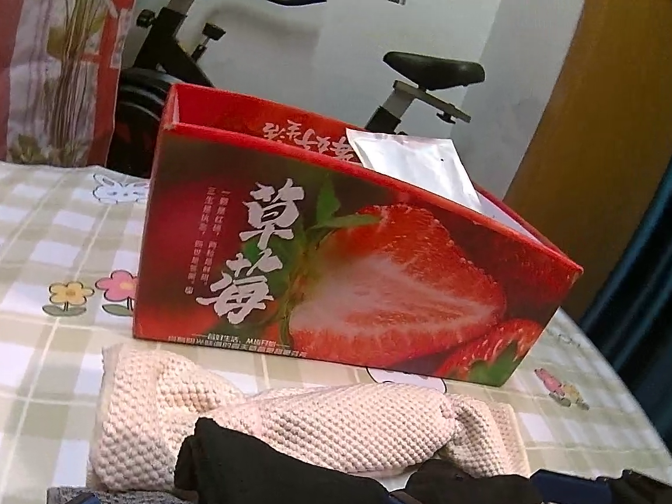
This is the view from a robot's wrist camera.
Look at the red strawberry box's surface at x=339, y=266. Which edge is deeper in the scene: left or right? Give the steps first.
Normal (right, down, forward): x=0.27, y=0.47, z=-0.84
Result: Right.
